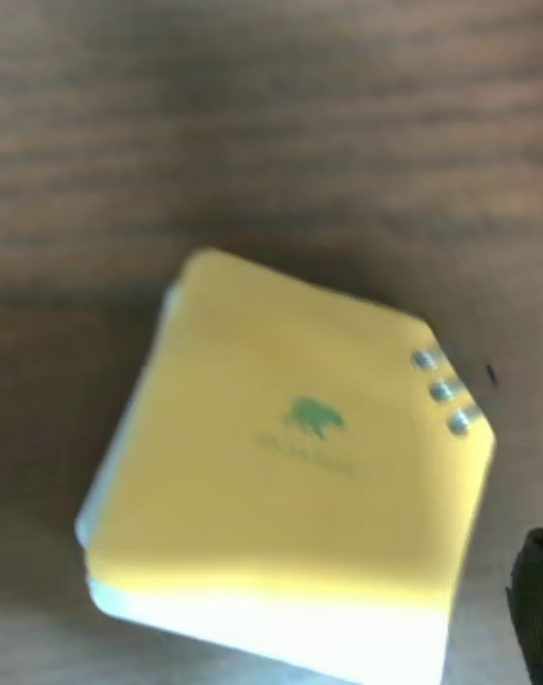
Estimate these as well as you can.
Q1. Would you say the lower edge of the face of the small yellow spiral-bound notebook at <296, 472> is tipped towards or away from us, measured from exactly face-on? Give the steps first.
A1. Normal (right, down, forward): (0.17, -0.35, -0.92)
Result: towards

